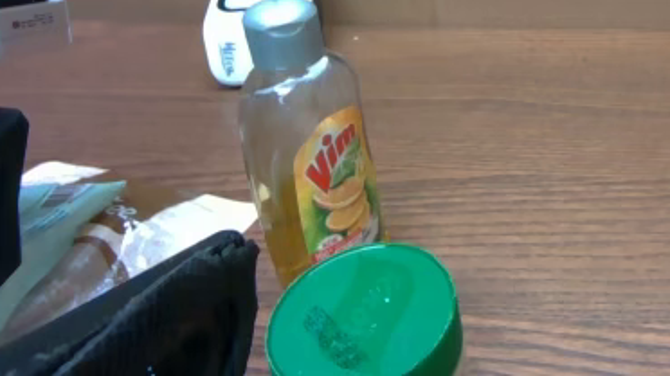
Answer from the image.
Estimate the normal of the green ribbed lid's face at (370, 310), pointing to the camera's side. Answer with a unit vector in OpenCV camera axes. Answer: x=-0.19, y=-0.77, z=-0.61
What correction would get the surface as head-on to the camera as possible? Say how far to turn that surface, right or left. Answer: turn it 13° right
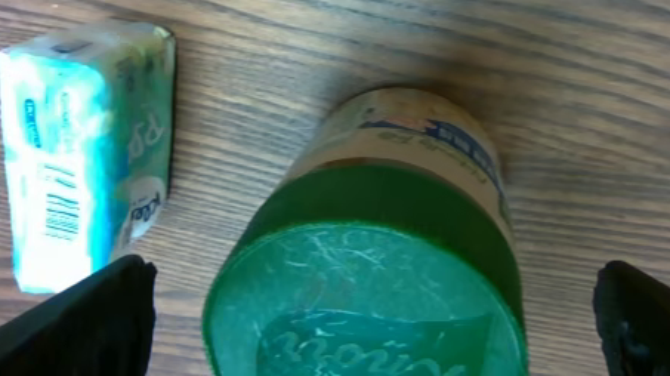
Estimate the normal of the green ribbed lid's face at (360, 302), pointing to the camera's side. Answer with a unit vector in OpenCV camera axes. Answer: x=-0.21, y=0.43, z=-0.88
